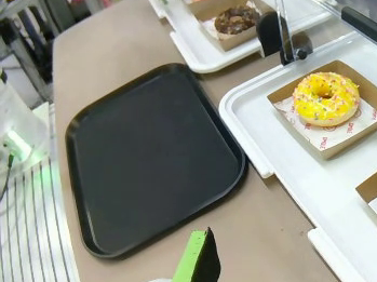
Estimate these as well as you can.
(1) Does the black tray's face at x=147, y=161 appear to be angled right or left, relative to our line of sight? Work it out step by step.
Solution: Normal (right, down, forward): x=-0.38, y=-0.63, z=-0.67
Result: left
